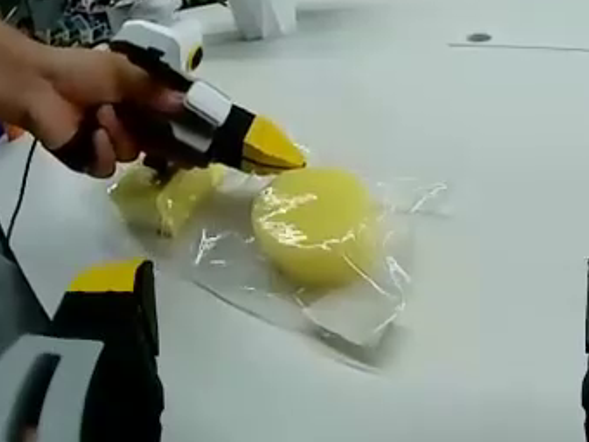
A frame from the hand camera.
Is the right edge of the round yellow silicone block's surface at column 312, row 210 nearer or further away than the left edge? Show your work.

Normal (right, down, forward): [-0.31, -0.62, -0.72]
Result: nearer

